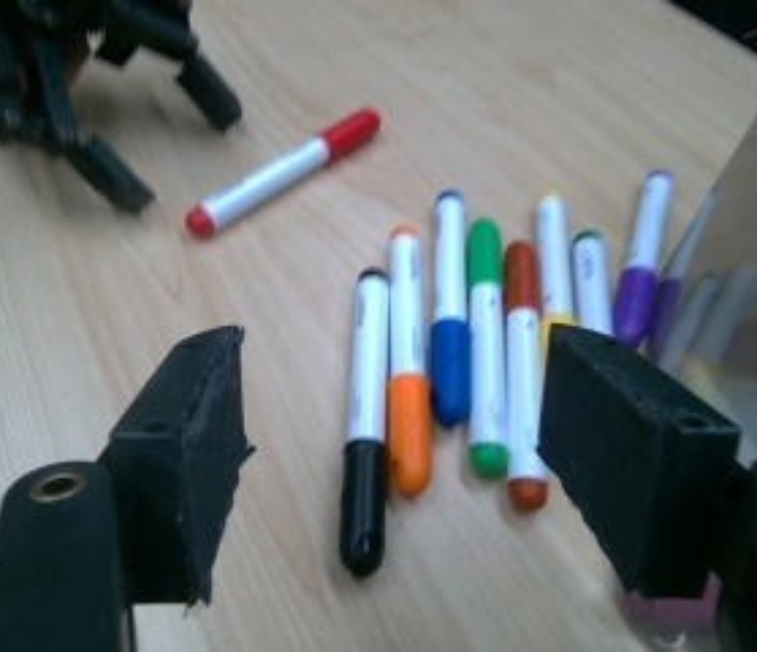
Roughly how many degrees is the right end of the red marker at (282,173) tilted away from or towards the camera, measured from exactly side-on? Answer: 32° away
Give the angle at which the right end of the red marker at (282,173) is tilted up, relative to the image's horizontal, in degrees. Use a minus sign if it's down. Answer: 31
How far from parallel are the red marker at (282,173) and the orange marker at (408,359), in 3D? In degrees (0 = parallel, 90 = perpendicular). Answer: 41°
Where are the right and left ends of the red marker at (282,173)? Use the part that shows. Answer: (378,116) and (188,229)
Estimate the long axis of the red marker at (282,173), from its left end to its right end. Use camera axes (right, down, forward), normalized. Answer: (0.66, -0.56, 0.50)
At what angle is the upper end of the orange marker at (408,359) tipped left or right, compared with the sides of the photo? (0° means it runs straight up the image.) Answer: 1° left
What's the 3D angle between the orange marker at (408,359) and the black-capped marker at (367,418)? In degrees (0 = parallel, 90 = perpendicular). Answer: 1°
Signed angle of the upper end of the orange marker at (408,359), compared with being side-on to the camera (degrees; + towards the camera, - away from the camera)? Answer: -36
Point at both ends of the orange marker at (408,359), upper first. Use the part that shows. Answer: (405,226) and (410,495)
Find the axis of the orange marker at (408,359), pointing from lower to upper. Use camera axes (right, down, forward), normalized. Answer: (0.01, -0.80, 0.60)
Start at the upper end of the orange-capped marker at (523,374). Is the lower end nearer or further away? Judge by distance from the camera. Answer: nearer
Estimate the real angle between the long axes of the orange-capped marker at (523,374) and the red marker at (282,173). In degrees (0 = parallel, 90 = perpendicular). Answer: 34°
